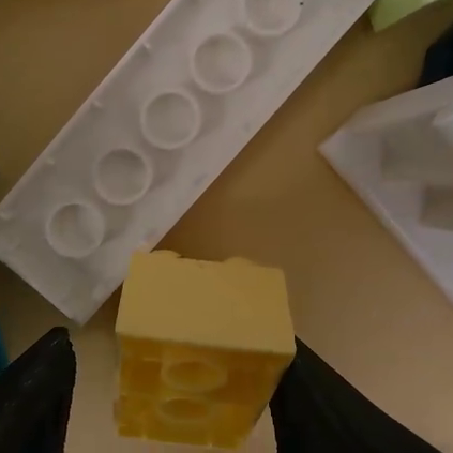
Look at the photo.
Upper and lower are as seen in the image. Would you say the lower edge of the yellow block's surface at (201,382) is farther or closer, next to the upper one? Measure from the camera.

farther

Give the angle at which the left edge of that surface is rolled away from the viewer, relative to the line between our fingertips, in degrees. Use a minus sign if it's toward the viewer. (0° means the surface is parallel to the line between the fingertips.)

5

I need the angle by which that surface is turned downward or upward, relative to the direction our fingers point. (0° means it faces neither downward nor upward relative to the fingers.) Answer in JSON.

{"direction": "down", "degrees": 10}

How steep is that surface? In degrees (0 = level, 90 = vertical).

29°

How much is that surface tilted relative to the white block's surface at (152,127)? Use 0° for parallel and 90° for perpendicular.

31°

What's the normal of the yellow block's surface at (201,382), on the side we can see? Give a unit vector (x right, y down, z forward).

x=0.03, y=0.64, z=-0.77

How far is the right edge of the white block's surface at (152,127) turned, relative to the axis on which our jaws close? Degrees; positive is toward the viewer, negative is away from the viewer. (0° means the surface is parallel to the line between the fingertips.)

0

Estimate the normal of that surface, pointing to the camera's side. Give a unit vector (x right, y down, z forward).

x=0.14, y=0.16, z=-0.98

